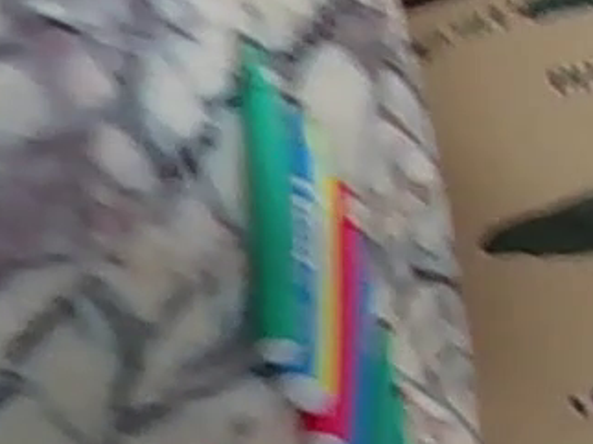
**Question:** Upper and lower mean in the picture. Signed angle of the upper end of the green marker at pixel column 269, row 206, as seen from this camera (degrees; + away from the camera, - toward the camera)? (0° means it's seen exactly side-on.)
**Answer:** 17

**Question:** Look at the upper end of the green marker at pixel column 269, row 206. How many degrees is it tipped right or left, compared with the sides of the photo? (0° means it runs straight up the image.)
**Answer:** left by 4 degrees

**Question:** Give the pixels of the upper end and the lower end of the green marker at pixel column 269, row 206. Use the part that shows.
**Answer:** column 254, row 42 and column 275, row 371

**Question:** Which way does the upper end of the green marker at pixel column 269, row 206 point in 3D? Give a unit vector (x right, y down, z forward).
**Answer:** (-0.05, -0.96, 0.28)

